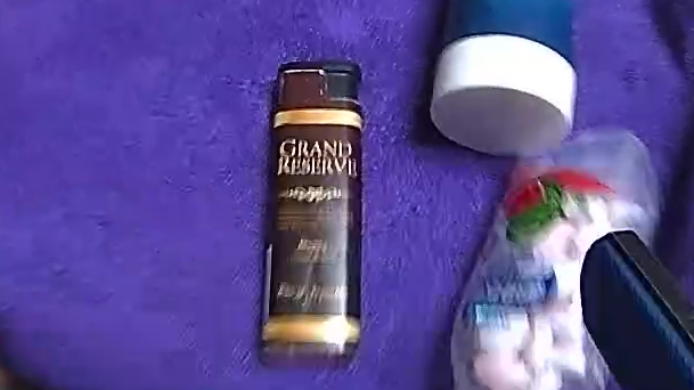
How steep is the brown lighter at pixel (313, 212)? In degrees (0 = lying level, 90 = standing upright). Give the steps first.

Ends: upper (318, 60); lower (306, 363)
Axis, lower to upper (right, down, forward): (0.01, -0.94, 0.34)
Up: (-0.01, -0.37, -0.93)
Result: 2°

